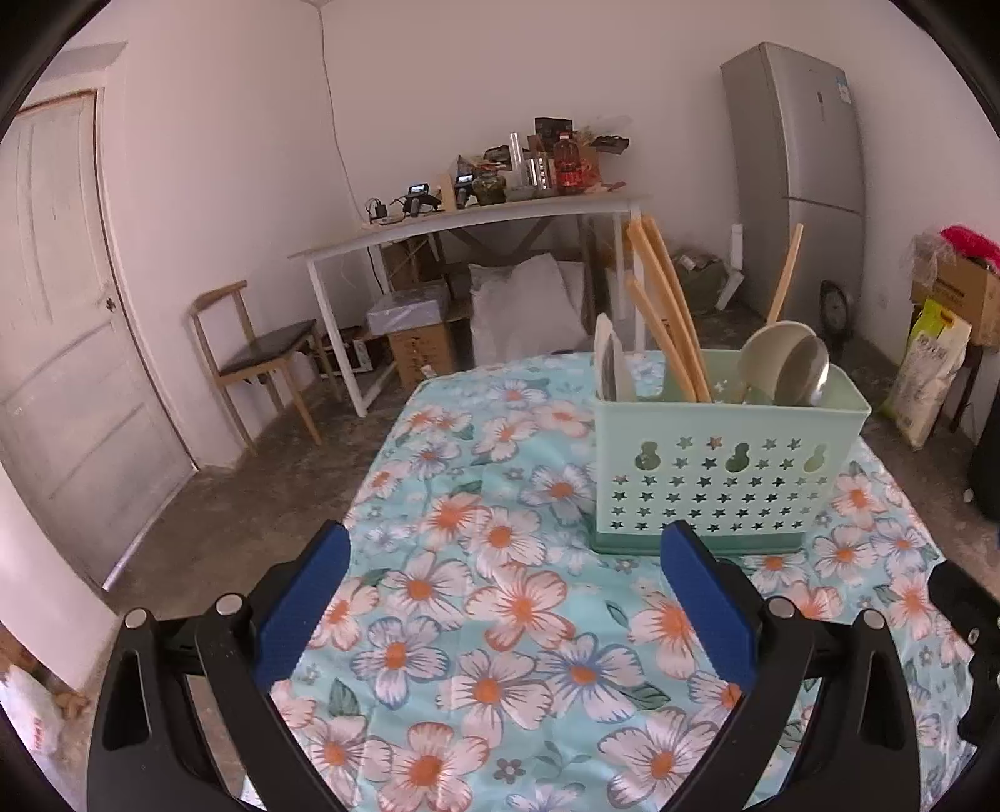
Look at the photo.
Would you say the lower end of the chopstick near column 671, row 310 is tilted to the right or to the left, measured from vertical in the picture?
Right.
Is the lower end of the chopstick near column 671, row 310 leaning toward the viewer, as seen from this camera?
No.
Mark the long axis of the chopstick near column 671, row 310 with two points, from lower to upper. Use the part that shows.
column 704, row 404 and column 631, row 220
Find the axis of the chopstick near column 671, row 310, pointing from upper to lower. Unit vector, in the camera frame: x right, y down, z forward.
(0.52, 0.75, 0.41)
